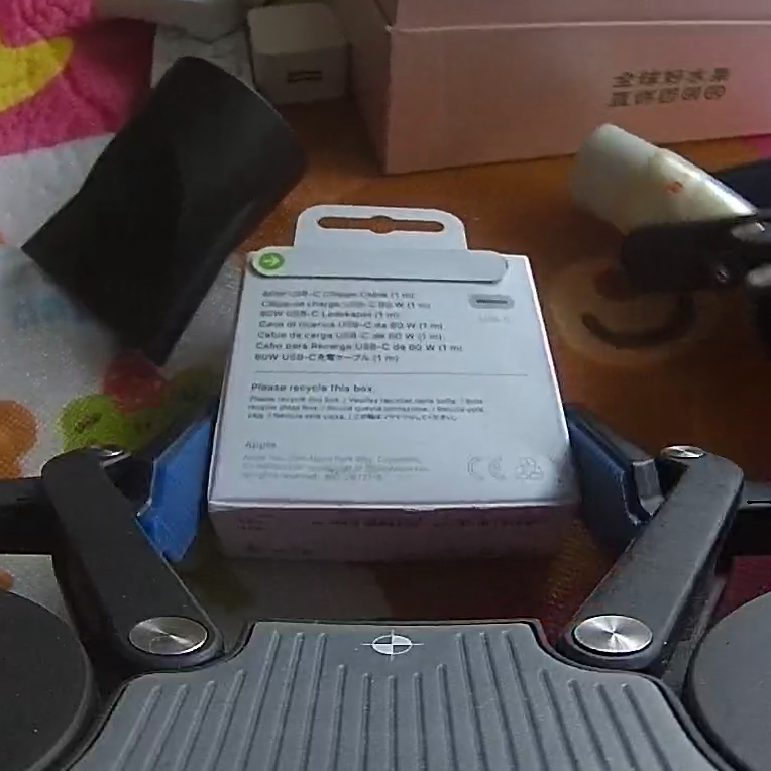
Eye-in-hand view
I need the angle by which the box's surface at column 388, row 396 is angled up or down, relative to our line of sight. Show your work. Normal (right, down, forward): (0.04, -0.61, -0.79)
Result: Up by 37 deg.
